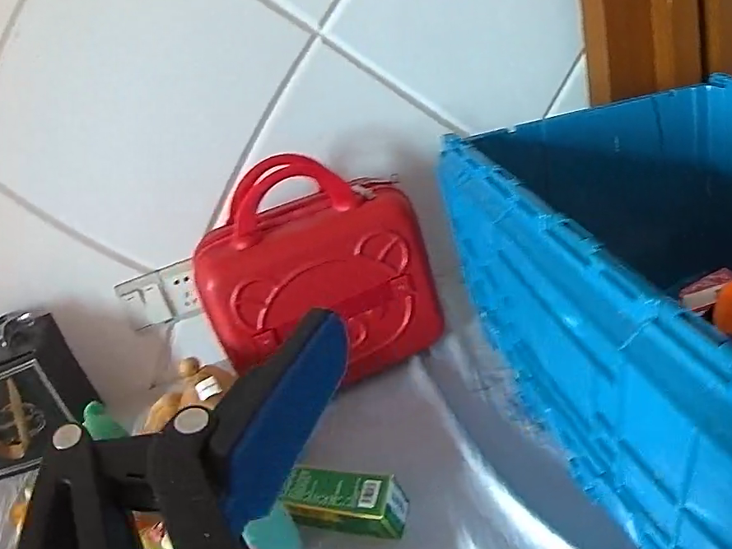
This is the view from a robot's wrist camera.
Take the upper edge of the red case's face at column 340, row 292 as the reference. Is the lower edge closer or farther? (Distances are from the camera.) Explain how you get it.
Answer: Normal (right, down, forward): x=0.30, y=0.37, z=-0.88
Result: farther
